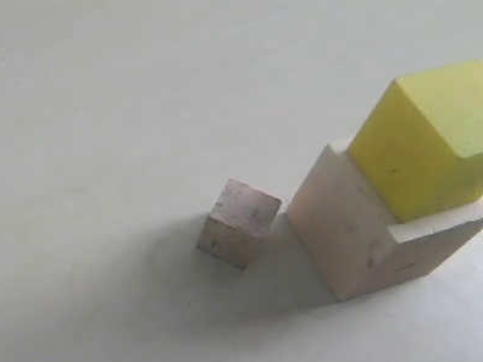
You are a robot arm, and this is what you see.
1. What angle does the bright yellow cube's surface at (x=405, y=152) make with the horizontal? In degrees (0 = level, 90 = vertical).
90°
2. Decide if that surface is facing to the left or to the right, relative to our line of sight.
Left
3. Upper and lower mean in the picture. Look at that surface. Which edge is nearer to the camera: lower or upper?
Upper
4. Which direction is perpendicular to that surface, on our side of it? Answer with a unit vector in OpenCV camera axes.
[-0.85, 0.23, -0.48]
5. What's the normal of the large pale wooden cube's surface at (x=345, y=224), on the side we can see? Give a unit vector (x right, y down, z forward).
[-0.86, 0.21, -0.47]
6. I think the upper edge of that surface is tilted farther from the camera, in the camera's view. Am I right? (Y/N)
N
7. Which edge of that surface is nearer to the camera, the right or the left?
Right
